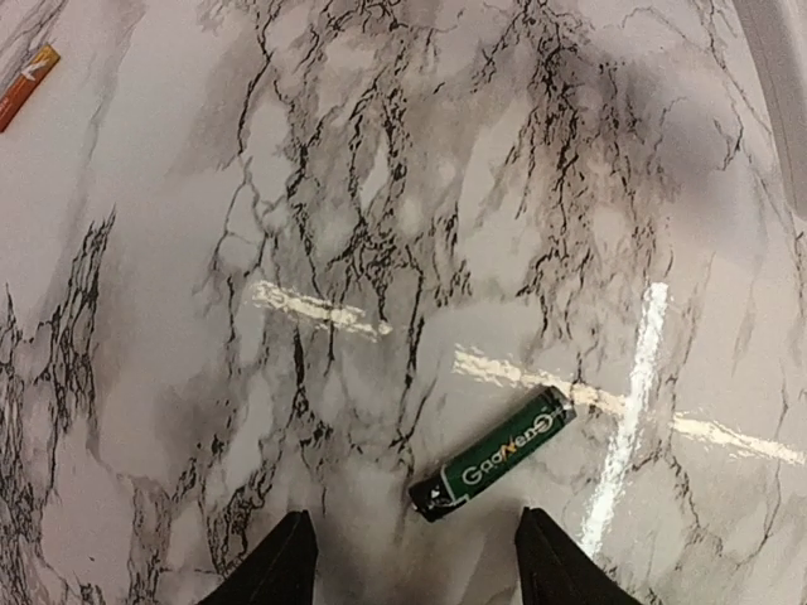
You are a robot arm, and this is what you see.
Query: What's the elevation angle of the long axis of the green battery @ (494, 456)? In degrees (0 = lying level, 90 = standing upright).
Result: 3 deg
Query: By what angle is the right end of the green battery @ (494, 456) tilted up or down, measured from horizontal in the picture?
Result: 36 deg up
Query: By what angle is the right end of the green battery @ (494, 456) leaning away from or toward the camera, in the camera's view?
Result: 4 deg away from the camera
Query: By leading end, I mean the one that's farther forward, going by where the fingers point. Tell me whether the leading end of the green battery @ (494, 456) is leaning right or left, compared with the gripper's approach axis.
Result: right
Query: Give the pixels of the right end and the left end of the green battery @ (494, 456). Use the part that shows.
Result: (567, 398) and (417, 509)
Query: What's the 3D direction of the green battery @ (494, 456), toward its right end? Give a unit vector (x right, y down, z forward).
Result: x=0.82, y=-0.56, z=0.11
